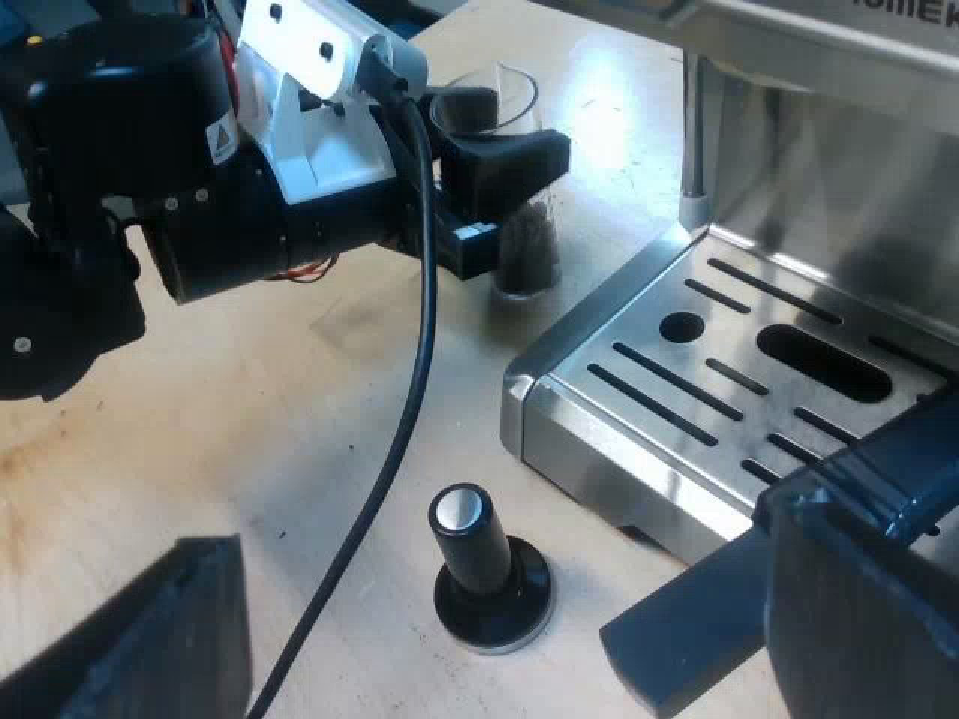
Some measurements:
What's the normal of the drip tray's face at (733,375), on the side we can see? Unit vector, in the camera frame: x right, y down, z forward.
[-0.20, -0.65, -0.73]
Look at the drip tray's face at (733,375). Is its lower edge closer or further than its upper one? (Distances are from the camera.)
Closer
